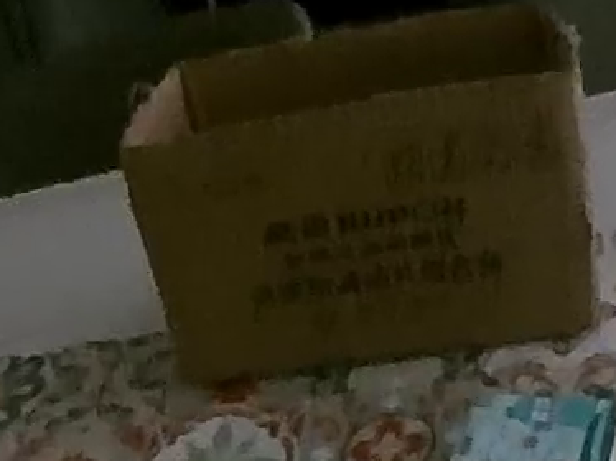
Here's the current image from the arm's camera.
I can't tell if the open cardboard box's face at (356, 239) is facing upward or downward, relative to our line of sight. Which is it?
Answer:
Downward
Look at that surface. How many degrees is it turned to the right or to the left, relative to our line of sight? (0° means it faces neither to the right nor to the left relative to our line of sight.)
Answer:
5 degrees to the left
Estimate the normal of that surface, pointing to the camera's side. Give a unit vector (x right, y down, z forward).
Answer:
(-0.11, 0.46, -0.88)
